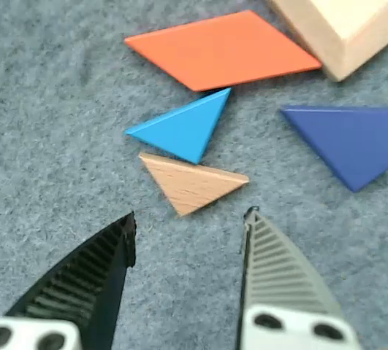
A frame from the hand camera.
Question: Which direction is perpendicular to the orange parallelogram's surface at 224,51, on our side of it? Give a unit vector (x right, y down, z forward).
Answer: x=0.00, y=0.32, z=-0.95

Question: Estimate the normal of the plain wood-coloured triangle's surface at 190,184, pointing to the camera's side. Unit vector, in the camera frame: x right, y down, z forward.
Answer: x=0.00, y=0.31, z=-0.95

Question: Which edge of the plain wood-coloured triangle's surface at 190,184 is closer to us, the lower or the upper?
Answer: the upper edge

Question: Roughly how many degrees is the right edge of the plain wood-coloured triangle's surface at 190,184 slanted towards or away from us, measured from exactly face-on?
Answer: towards us by 1°

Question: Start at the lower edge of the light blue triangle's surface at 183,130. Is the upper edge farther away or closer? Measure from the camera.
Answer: closer

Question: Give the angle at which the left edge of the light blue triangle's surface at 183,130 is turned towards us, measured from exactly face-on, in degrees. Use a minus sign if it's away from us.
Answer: -4

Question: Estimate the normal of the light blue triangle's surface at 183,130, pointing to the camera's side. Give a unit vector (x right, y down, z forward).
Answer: x=-0.03, y=0.31, z=-0.95

